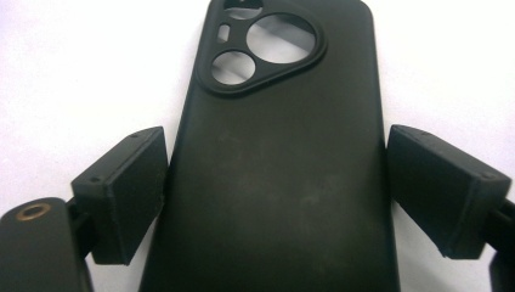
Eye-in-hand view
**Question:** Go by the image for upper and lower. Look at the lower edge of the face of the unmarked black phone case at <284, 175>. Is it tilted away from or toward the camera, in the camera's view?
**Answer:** toward

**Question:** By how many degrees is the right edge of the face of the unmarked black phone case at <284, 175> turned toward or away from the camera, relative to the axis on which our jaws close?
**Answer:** toward by 1 degree

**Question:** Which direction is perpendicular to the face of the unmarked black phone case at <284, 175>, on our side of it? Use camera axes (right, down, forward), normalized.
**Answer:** x=-0.01, y=-0.38, z=-0.92

